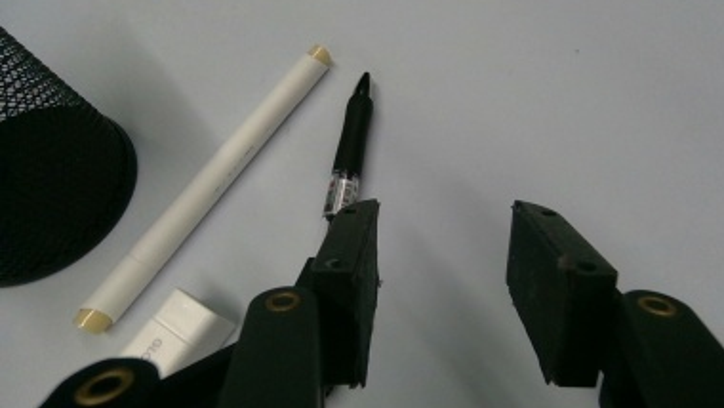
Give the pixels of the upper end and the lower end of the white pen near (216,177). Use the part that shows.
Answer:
(326,50) and (84,329)
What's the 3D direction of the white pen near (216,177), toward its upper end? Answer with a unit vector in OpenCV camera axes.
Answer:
(0.54, -0.79, 0.30)
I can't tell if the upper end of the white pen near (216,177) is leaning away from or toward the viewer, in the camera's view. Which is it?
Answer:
Away.
